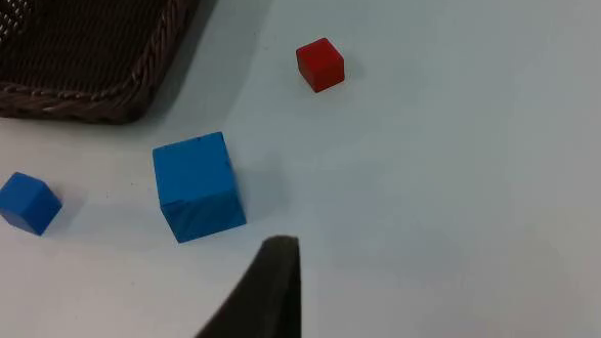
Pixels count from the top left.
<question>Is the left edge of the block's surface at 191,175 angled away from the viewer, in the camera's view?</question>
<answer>Yes</answer>
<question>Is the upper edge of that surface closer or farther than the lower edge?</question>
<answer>Farther</answer>
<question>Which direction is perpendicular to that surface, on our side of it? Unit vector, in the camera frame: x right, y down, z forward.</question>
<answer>(-0.08, -0.57, -0.82)</answer>
